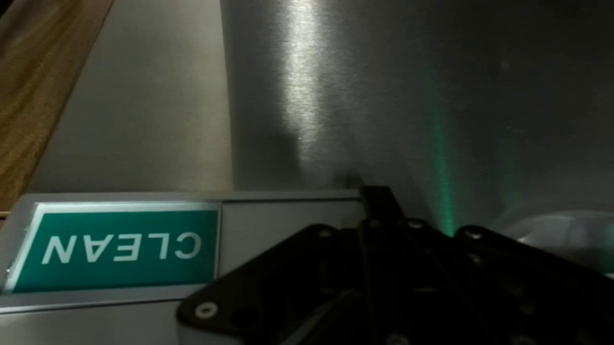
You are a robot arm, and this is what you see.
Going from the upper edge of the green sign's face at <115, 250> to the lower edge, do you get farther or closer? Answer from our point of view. closer
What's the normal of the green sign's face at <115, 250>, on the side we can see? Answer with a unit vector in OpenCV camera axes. x=0.13, y=-0.62, z=-0.77
